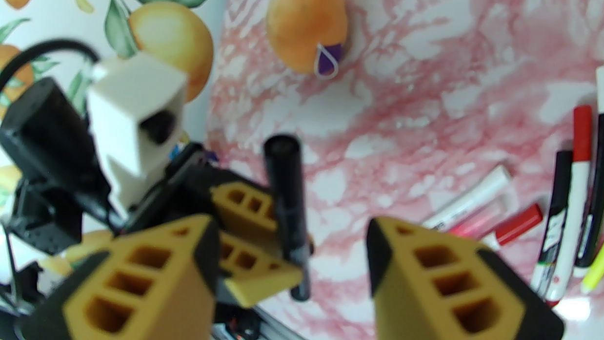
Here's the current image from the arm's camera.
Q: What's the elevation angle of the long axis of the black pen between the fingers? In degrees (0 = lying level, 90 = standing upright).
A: 32°
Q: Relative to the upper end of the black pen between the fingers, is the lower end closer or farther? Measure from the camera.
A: farther
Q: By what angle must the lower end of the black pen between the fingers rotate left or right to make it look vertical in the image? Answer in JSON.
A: {"turn": "left", "degrees": 10}
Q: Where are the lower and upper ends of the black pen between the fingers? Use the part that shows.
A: (308, 300) and (278, 134)
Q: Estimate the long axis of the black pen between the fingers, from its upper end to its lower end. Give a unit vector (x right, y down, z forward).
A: [0.09, 0.71, 0.70]
